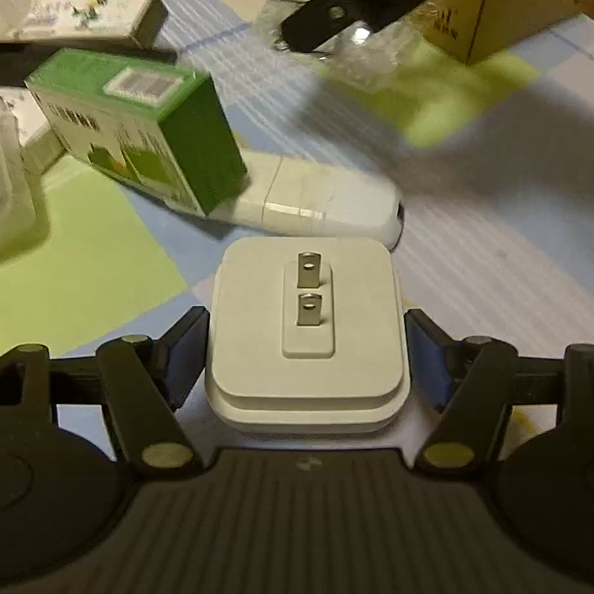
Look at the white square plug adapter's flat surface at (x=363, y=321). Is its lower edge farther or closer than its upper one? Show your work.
Normal (right, down, forward): [-0.03, -0.44, -0.90]
Result: closer
